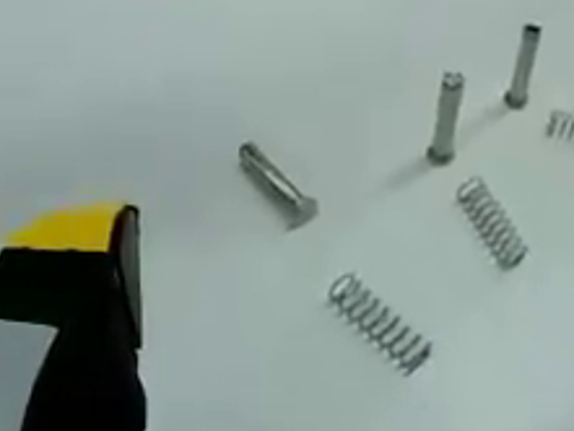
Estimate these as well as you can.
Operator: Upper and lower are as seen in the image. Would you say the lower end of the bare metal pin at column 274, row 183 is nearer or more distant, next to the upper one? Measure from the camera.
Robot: Nearer.
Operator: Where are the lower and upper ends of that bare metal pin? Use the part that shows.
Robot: column 310, row 219 and column 239, row 146
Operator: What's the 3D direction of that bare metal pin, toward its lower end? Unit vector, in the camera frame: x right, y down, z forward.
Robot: [0.59, 0.63, -0.51]
